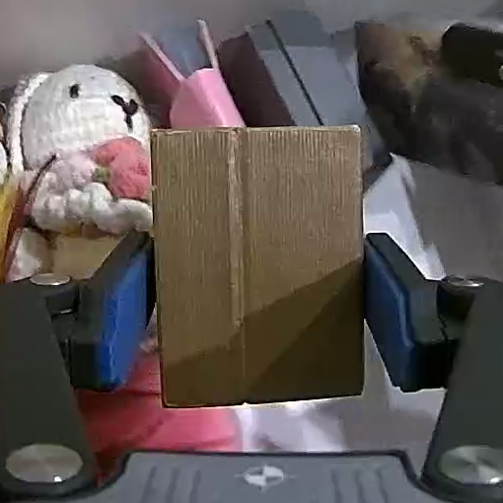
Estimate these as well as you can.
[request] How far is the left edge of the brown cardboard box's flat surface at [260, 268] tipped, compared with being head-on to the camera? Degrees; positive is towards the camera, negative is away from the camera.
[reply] 5
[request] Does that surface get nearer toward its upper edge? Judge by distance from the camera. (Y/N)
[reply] Y
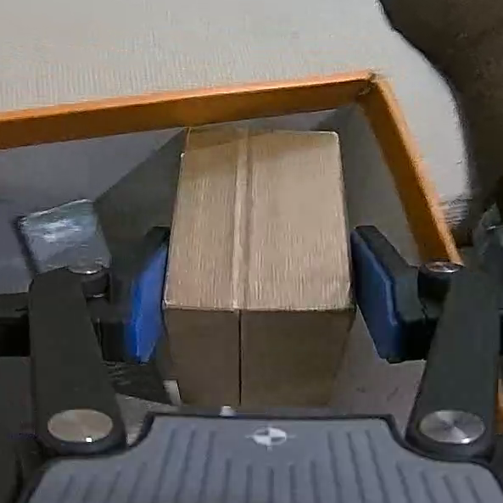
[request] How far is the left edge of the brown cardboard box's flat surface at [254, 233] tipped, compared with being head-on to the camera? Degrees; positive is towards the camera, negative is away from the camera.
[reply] -2
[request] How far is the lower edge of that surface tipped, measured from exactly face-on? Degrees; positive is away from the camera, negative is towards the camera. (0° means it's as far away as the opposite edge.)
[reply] -38
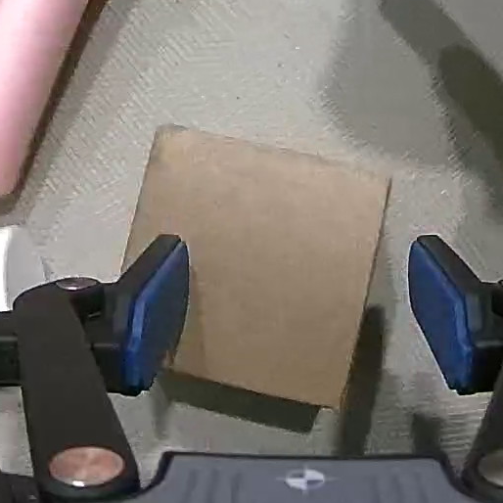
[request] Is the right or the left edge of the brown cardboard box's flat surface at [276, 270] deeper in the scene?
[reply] Left.
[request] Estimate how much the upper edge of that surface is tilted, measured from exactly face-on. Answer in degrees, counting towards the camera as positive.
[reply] -1
